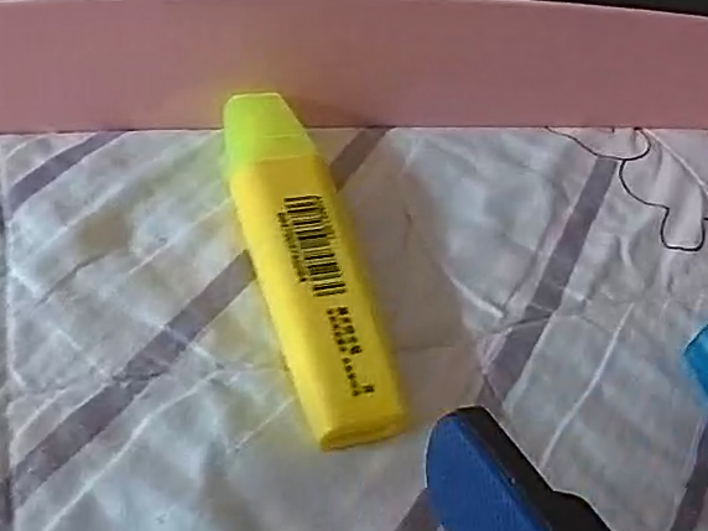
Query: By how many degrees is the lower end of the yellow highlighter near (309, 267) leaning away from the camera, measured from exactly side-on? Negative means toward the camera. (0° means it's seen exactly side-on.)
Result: -34
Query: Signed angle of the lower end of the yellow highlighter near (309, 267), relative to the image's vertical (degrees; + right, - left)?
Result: 19
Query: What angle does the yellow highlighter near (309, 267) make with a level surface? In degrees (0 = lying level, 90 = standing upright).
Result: 3 degrees
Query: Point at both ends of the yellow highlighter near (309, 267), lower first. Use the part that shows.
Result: (366, 444) and (245, 92)
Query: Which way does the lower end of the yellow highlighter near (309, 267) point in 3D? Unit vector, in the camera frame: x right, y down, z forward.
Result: (0.32, 0.80, -0.52)
